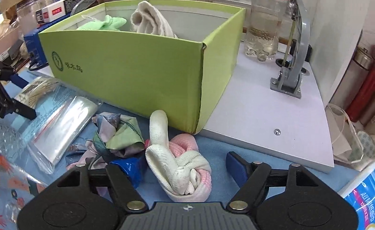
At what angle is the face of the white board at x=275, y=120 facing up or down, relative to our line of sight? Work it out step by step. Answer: Normal (right, down, forward): (0.00, -0.67, -0.74)
Result: Up by 44°.
